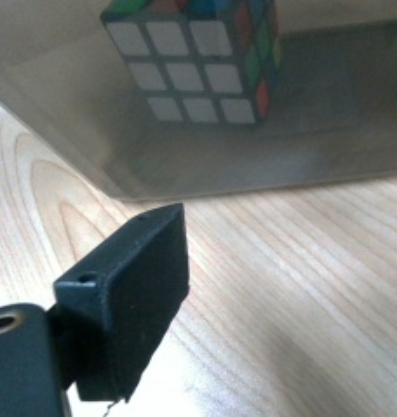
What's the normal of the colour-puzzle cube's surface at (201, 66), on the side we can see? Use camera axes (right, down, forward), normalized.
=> x=-0.08, y=0.84, z=-0.53
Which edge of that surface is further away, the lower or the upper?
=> the lower edge
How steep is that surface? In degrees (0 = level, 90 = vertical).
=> 87 deg
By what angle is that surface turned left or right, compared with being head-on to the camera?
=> 7 deg left
